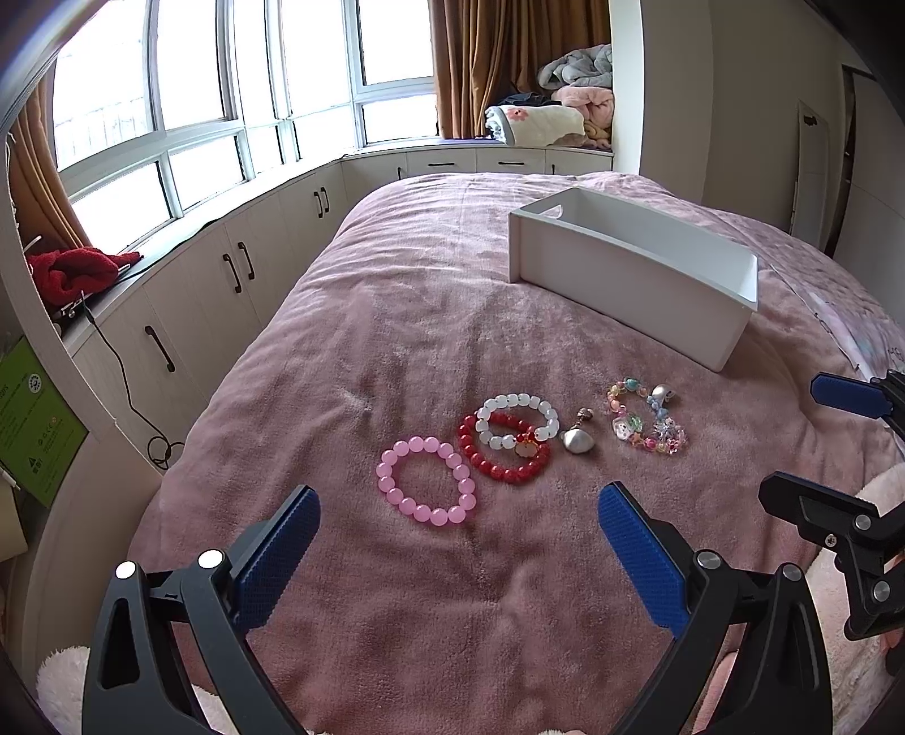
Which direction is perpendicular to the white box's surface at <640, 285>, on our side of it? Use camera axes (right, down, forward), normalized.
[-0.68, 0.63, -0.38]
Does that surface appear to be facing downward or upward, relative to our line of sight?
Downward.
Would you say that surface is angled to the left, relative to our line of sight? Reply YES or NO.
YES
